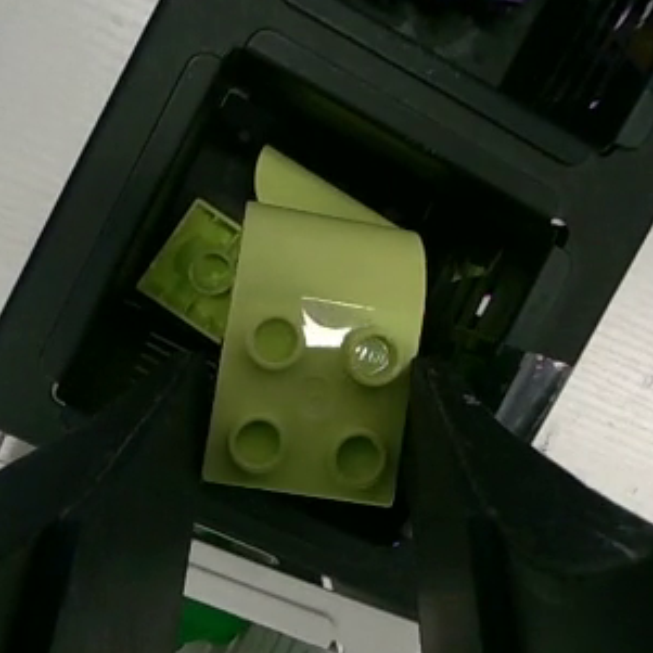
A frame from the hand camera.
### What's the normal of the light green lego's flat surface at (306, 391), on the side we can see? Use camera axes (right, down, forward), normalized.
x=0.11, y=-0.01, z=-0.99

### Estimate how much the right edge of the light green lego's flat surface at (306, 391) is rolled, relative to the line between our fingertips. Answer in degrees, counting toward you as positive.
-7

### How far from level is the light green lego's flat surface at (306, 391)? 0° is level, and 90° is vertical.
11 degrees.

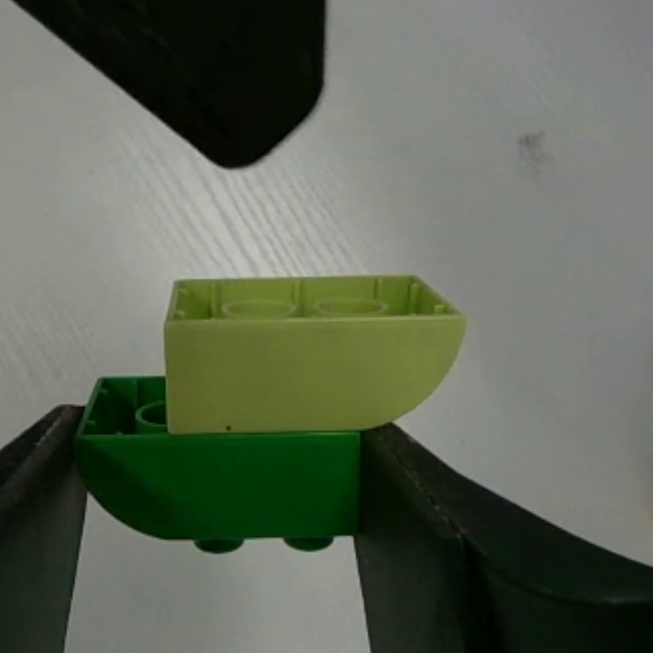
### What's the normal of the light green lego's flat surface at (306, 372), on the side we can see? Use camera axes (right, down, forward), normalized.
x=0.14, y=0.28, z=-0.95

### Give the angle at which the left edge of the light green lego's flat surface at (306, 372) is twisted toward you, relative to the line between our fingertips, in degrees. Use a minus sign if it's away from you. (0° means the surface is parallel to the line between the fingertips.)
1

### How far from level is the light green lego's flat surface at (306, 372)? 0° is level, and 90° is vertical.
32 degrees.

